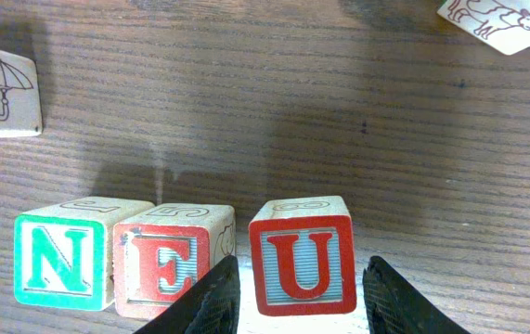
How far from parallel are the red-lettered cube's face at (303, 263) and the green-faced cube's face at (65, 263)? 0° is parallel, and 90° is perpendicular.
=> 2 deg
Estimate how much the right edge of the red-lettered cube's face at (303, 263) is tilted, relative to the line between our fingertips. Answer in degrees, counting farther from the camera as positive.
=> -3
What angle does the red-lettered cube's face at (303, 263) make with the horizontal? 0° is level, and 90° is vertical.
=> 3 deg
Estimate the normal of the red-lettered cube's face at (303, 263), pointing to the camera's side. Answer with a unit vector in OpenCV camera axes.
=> [-0.16, 0.04, -0.99]
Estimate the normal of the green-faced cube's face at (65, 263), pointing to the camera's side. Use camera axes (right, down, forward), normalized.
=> [-0.15, 0.07, -0.99]
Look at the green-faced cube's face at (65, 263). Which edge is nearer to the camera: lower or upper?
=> the upper edge
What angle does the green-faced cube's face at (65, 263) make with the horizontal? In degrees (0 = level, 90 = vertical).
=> 1 deg
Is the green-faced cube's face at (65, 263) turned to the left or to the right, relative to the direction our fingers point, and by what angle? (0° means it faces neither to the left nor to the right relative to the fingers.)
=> to the left by 2 deg
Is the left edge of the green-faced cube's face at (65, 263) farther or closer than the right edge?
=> farther
